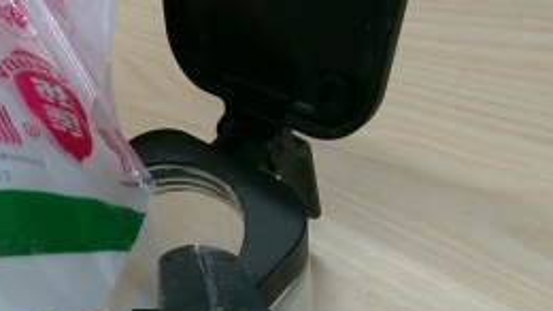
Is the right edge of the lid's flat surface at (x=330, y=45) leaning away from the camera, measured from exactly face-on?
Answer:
No.
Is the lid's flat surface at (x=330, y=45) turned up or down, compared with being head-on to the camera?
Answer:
Down.
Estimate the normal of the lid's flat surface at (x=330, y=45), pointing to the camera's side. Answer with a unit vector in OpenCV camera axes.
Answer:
(-0.67, 0.42, -0.62)
